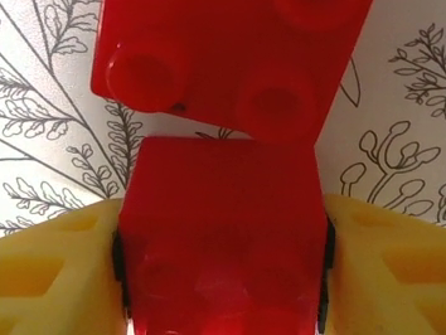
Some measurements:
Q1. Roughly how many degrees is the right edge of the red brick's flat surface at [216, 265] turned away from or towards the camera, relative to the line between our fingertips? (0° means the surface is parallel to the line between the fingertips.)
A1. Towards by 3°.

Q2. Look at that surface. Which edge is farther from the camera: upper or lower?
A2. Lower.

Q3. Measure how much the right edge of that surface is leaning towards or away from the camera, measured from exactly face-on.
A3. Towards by 5°.

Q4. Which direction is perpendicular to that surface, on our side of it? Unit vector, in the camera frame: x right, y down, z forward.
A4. [-0.04, 0.58, -0.81]

